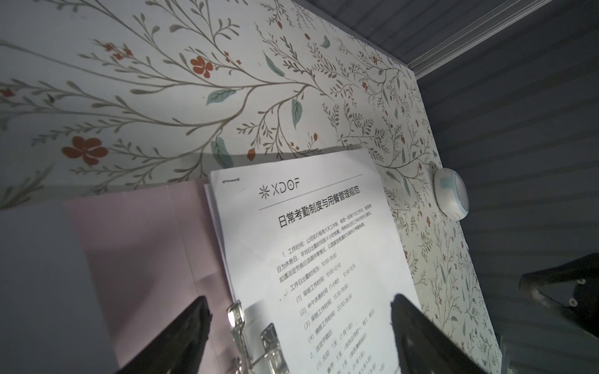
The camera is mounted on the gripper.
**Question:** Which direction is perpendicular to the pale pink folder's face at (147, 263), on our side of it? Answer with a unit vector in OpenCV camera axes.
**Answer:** (0.64, -0.24, -0.73)

